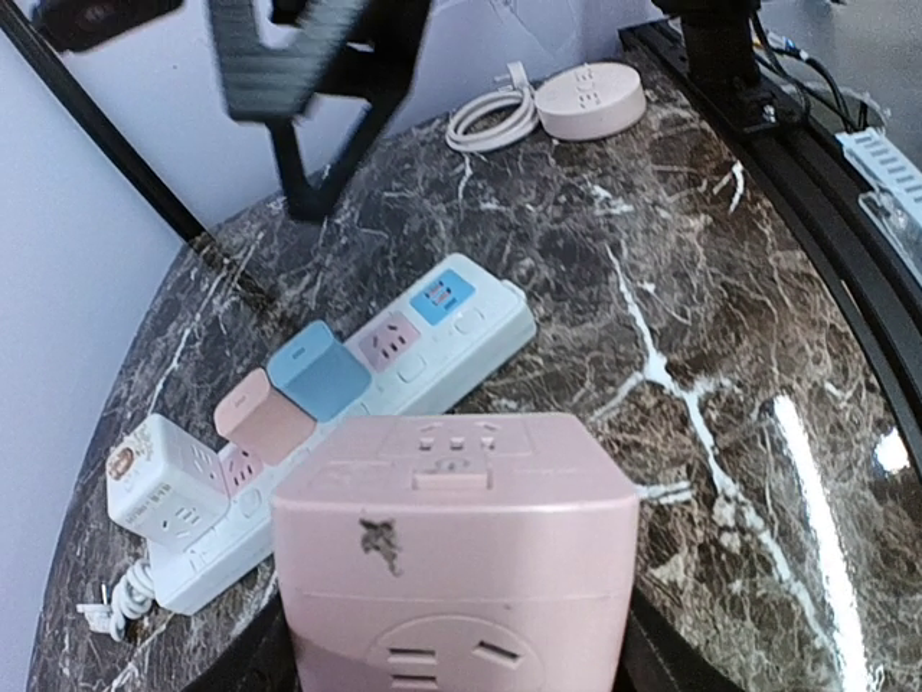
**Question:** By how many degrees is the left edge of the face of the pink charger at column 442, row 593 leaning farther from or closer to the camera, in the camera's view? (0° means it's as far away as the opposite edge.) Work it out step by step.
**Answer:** Normal (right, down, forward): x=-0.04, y=0.03, z=-1.00
Result: 5° farther from the camera.

